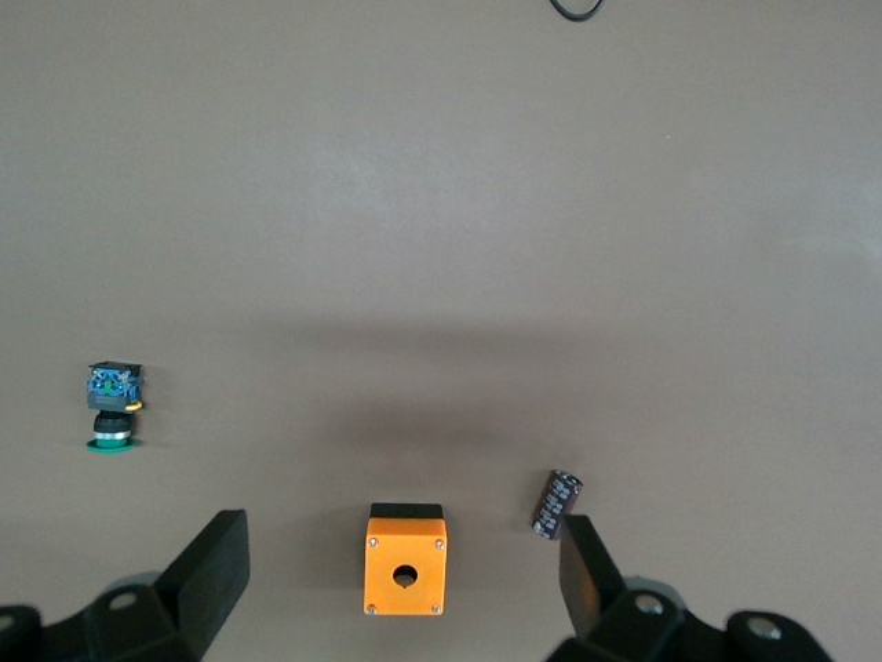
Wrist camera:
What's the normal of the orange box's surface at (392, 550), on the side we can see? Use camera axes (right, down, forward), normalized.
x=0.05, y=0.15, z=-0.99
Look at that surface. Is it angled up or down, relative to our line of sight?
Down
